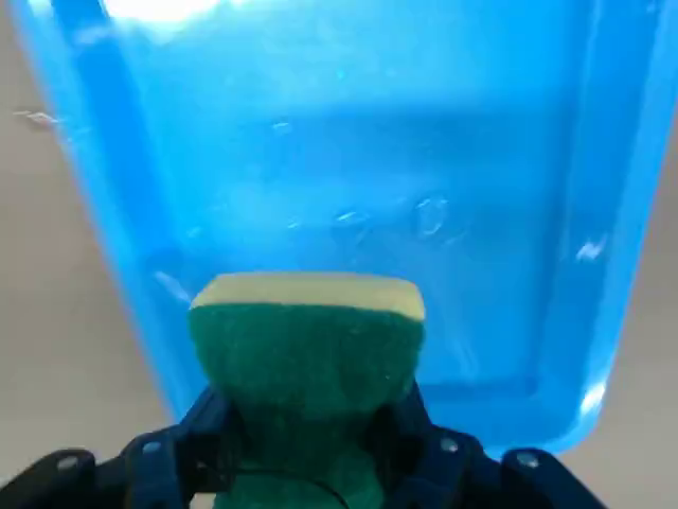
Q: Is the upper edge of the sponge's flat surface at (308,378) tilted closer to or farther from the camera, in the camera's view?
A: closer to the camera
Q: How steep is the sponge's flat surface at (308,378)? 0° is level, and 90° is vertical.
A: 6°
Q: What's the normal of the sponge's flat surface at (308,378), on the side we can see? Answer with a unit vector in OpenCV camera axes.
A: [-0.05, 0.34, -0.94]
